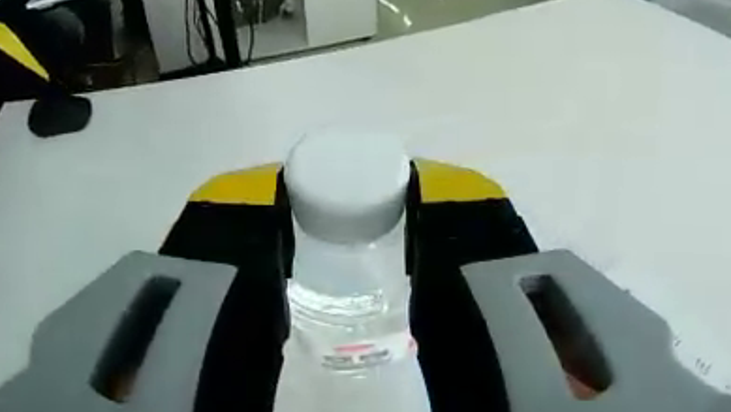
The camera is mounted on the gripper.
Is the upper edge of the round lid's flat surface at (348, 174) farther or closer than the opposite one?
Farther.
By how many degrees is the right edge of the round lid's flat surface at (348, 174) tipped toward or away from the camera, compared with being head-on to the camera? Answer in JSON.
{"direction": "away", "degrees": 3}
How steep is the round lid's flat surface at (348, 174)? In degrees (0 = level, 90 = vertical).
10 deg.
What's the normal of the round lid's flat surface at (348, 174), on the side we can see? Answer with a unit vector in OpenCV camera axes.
x=0.07, y=-0.50, z=-0.86
